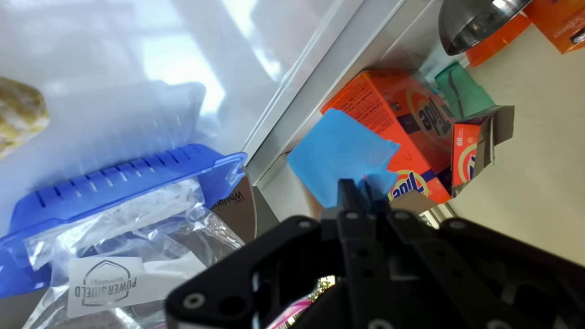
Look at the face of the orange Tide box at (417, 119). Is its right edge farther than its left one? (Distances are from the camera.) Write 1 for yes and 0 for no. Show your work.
Normal (right, down, forward): x=0.56, y=-0.49, z=-0.67
Result: 1
